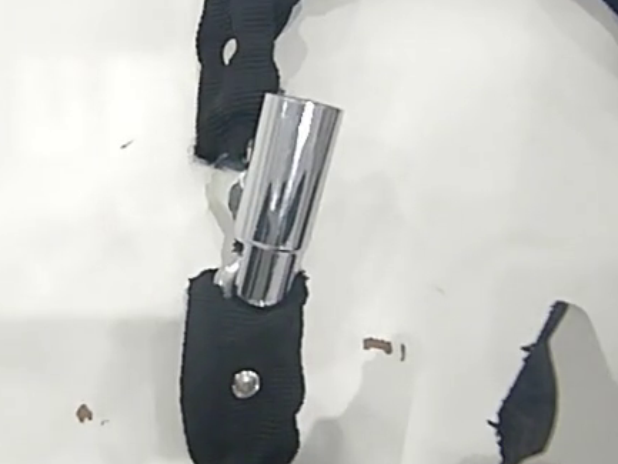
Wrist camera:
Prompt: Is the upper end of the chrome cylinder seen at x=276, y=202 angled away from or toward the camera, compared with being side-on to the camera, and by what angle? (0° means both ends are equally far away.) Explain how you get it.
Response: Ends: upper x=303, y=98; lower x=250, y=304
Axis, lower to upper (right, down, forward): (0.26, -0.96, -0.12)
Result: Toward by 5 degrees.

